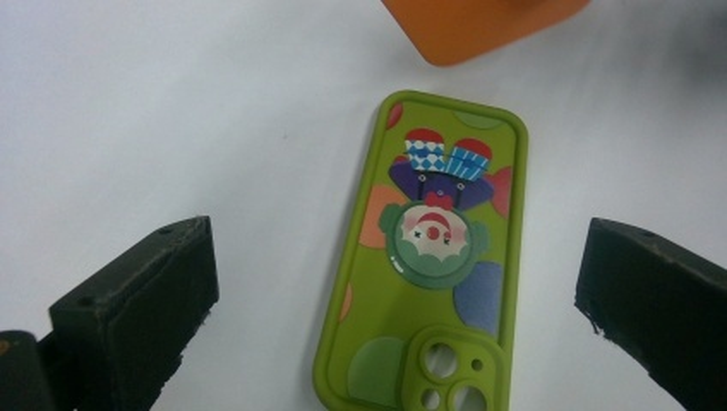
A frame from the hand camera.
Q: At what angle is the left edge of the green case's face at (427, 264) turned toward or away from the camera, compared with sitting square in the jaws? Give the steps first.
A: Normal (right, down, forward): x=0.01, y=-0.36, z=-0.93
Line between the fingertips: x=1.00, y=0.00, z=0.00
Result: 1° toward
